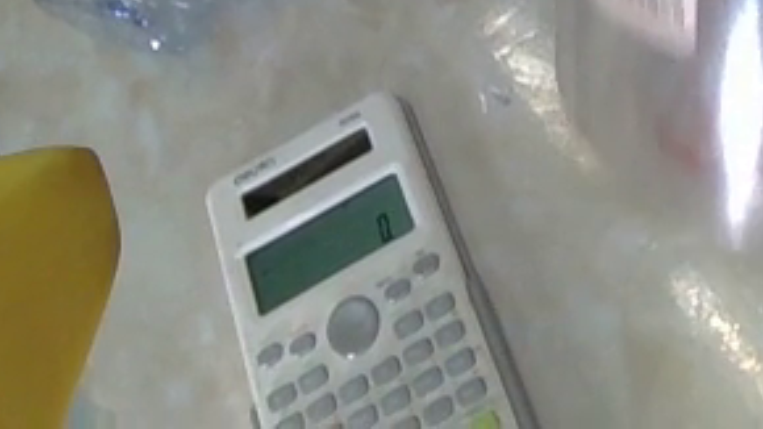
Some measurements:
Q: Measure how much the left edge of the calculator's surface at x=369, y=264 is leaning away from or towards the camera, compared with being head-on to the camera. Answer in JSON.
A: {"direction": "away", "degrees": 24}
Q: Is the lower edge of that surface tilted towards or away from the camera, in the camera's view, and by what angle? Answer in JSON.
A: {"direction": "towards", "degrees": 12}
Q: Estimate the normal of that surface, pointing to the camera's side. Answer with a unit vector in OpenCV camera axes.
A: (-0.38, -0.23, -0.89)
